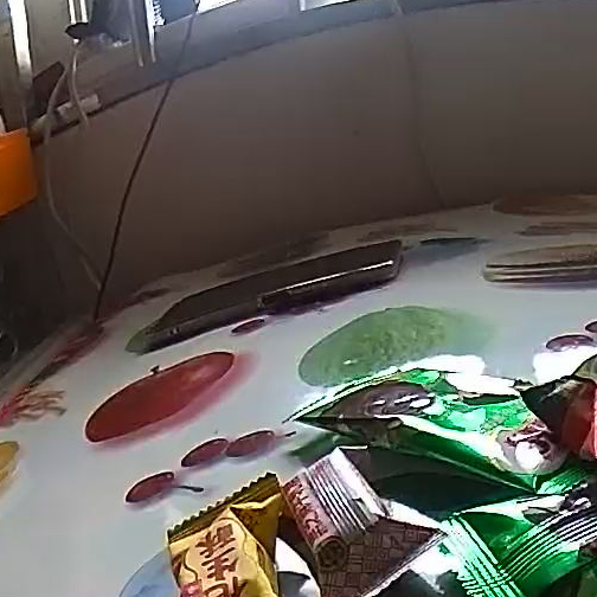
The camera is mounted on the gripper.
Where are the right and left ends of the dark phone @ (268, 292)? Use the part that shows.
(404, 260) and (136, 336)

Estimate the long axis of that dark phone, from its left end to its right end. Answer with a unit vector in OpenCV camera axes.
[0.95, -0.20, -0.22]

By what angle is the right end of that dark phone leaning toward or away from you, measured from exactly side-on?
Toward by 16°.

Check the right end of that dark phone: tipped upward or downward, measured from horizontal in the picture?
Up.

